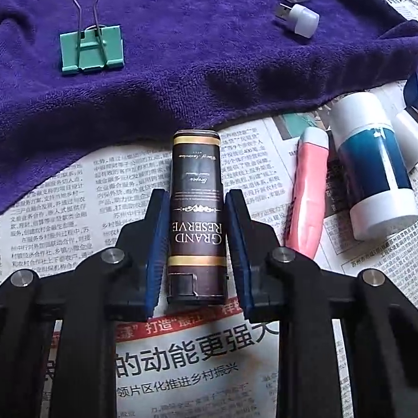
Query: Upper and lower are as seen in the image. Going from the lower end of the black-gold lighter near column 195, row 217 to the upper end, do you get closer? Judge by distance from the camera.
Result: nope
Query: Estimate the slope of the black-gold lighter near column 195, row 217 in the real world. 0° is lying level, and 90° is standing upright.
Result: 5°
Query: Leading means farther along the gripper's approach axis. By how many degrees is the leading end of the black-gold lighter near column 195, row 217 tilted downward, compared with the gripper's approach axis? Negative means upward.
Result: -42
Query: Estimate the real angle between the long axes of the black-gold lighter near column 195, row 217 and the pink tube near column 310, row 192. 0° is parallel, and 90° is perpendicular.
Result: 19°
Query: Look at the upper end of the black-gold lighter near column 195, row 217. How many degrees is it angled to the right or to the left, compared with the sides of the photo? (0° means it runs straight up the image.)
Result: 1° left
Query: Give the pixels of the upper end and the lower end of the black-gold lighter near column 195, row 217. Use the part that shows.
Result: column 193, row 130 and column 196, row 304
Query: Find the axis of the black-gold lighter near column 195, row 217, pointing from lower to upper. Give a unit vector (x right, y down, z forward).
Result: (-0.03, -0.96, 0.29)
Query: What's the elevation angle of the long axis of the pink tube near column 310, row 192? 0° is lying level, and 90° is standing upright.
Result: 1°
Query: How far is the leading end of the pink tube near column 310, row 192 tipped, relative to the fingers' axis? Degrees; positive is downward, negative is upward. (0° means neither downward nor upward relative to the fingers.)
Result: -35
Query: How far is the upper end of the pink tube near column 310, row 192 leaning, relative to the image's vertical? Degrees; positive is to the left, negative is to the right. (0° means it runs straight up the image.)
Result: -5
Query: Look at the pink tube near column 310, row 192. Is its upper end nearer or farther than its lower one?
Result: farther
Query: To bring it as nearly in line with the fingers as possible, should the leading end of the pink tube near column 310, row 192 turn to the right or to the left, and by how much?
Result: turn it 20° left
